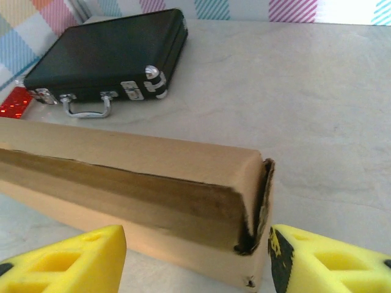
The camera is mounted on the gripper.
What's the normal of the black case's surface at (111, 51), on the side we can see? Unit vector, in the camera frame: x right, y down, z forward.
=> x=-0.24, y=-0.57, z=-0.79
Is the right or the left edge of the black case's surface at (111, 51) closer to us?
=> The right edge.
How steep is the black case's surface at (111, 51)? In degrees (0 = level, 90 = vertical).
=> 0°.
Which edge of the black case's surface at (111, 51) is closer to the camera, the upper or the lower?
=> The lower edge.
